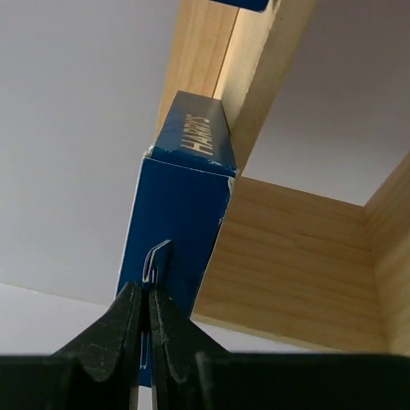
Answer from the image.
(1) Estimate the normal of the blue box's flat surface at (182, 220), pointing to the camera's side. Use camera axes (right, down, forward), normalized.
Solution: [-0.03, 0.29, -0.96]
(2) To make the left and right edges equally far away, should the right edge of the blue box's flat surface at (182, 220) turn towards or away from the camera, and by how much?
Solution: Turn it away from the camera by 5 degrees
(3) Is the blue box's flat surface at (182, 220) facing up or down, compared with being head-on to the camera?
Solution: Down
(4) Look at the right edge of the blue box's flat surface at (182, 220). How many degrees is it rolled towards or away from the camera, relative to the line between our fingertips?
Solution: Towards the camera by 10 degrees
